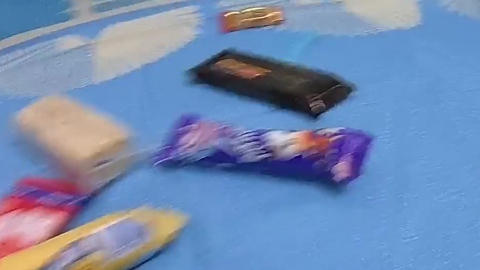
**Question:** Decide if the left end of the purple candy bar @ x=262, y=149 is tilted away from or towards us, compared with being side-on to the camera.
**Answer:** away from us

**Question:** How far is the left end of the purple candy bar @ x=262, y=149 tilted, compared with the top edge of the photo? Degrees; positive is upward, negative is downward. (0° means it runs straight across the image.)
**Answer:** 7

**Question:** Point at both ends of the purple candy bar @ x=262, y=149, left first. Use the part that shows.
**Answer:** x=155, y=137 and x=369, y=163

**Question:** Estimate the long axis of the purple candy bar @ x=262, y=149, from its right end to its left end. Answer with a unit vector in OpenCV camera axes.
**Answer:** [-0.92, -0.10, 0.38]

